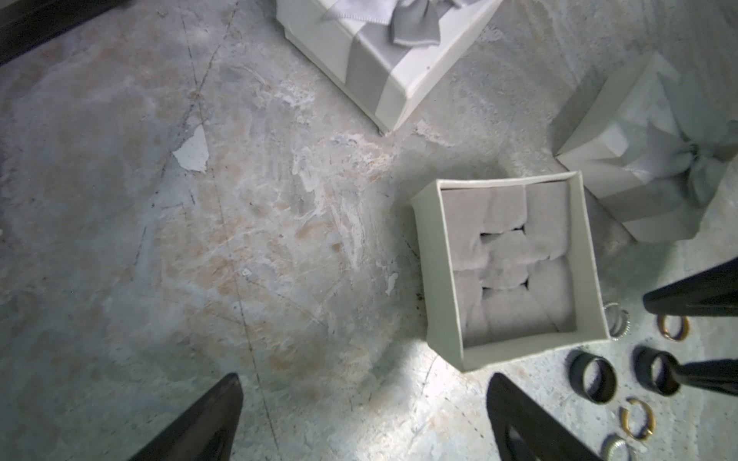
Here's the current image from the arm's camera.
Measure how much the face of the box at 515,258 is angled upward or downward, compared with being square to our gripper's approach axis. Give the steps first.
Normal (right, down, forward): x=0.13, y=-0.07, z=-0.99
Fingers: x=-0.02, y=-0.44, z=0.90
Result: upward by 30 degrees
